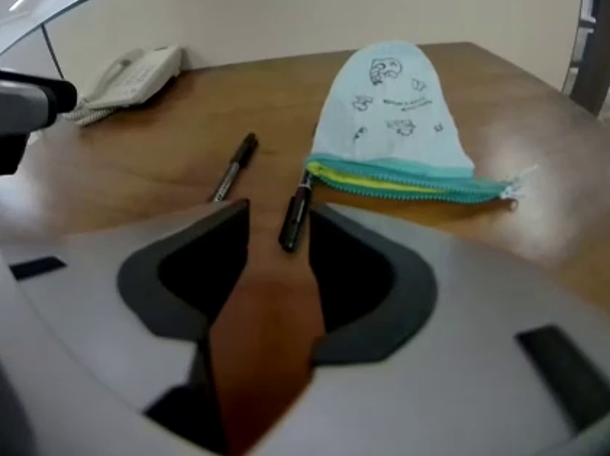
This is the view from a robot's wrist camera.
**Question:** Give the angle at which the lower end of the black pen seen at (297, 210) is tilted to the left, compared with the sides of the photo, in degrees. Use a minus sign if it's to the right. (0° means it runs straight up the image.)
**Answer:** 19

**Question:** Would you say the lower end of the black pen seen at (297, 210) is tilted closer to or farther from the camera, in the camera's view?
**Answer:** Closer to the camera

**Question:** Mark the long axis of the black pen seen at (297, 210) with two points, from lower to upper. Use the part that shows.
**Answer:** (283, 250) and (309, 172)

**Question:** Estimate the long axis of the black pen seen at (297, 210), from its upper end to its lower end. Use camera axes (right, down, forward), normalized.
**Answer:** [-0.27, 0.89, -0.38]

